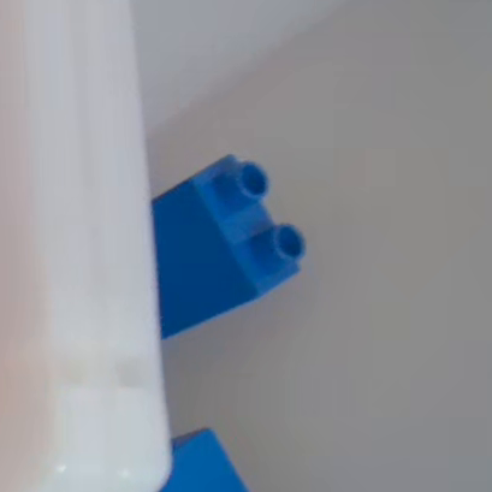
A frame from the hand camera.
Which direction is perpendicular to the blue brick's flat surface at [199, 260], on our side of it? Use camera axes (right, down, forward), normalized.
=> x=-0.39, y=0.25, z=-0.89
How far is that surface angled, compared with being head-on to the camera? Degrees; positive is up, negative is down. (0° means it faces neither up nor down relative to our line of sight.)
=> -16
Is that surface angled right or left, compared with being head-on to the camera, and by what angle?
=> 25° left.
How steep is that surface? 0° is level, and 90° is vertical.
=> 88°.
